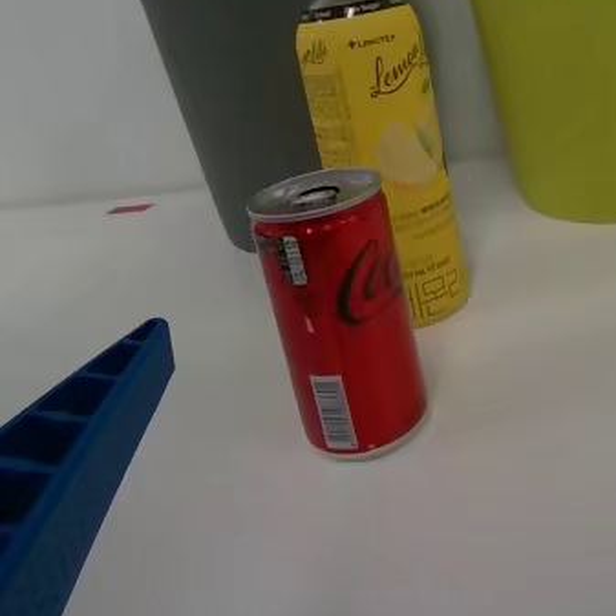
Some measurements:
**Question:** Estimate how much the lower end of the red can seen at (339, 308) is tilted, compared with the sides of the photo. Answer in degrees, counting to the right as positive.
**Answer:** 13

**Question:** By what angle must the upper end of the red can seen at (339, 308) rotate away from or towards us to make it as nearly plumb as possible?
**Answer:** Turn it 1° towards us.

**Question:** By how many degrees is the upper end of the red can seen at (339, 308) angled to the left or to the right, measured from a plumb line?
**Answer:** 0°.

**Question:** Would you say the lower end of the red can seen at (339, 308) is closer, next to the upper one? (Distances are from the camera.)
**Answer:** No.

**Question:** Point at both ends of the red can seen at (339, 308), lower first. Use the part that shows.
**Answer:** (372, 453) and (308, 174)

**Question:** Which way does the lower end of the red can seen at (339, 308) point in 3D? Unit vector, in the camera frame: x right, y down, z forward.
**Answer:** [0.23, 0.88, 0.41]

